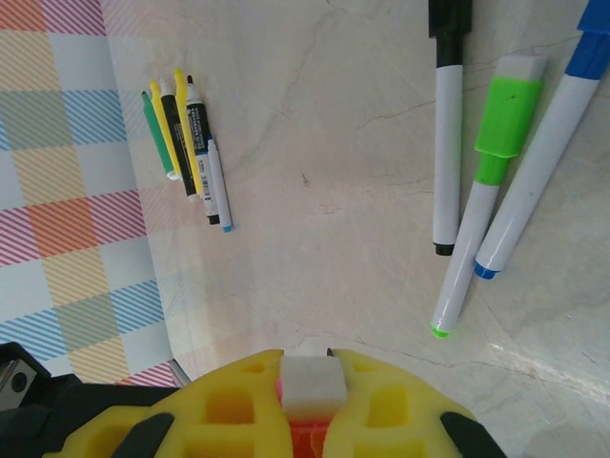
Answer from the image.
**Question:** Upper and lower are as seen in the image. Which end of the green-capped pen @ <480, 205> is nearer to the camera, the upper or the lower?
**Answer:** The upper end.

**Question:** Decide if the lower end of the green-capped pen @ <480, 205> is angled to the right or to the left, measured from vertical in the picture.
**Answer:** To the left.

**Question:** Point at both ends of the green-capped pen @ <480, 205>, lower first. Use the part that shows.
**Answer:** <438, 337> and <526, 56>

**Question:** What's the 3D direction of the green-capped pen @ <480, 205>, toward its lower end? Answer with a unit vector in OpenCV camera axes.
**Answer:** [-0.05, 0.87, 0.49]

